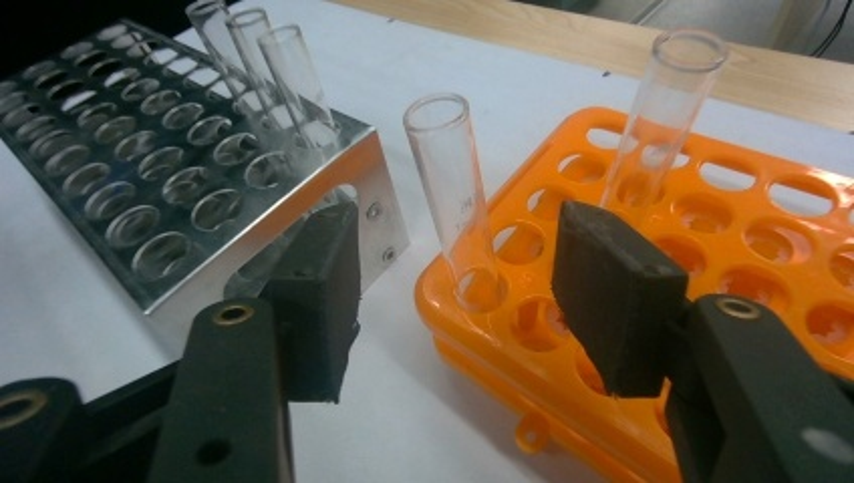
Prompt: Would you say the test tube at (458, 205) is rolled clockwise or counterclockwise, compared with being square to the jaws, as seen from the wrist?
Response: counterclockwise

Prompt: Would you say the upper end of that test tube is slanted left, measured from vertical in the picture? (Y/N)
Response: Y

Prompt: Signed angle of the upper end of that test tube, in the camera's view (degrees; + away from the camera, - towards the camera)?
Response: -50

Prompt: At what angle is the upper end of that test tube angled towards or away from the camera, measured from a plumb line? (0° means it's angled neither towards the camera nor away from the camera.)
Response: 0°

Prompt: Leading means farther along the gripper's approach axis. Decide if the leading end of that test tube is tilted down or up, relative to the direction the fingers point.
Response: down

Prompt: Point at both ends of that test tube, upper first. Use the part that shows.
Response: (430, 95) and (484, 311)

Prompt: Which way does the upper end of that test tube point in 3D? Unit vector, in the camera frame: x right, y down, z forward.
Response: (-0.22, -0.61, -0.76)

